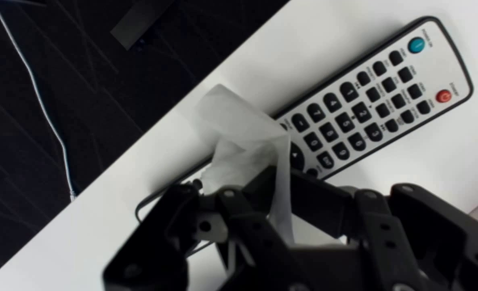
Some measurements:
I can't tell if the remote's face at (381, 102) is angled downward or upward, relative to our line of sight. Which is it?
down
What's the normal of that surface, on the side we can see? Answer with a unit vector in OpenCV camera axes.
[-0.04, 0.33, -0.94]
